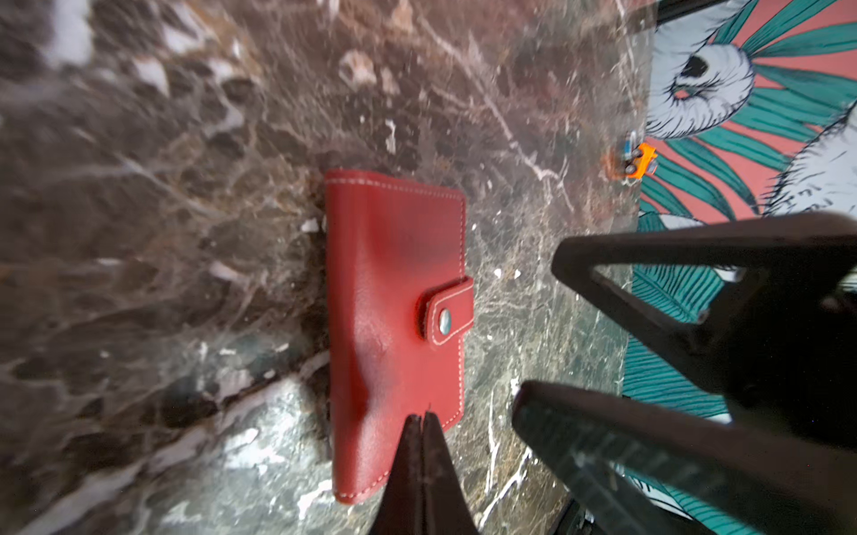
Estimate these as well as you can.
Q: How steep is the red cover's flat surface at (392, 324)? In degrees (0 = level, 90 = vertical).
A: 2 deg.
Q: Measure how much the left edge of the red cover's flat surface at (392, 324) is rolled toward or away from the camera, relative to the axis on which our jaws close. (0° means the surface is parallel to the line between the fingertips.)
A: 48 deg toward the camera.
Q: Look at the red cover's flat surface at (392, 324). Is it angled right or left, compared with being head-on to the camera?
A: Right.
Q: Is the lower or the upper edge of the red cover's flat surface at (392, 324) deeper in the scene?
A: The lower edge.
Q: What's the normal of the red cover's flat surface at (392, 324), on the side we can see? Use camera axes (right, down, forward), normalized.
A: [0.76, 0.09, -0.65]
